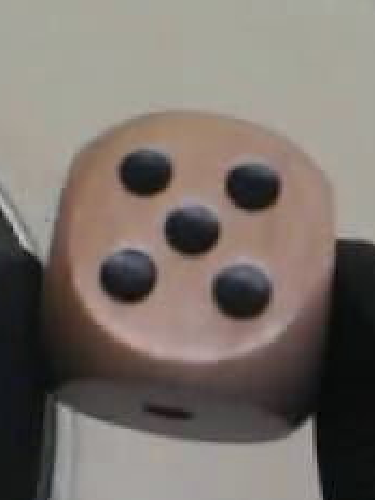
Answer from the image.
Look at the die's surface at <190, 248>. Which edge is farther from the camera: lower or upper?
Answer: the upper edge
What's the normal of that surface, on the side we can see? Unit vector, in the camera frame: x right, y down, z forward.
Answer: [0.03, -0.42, -0.91]
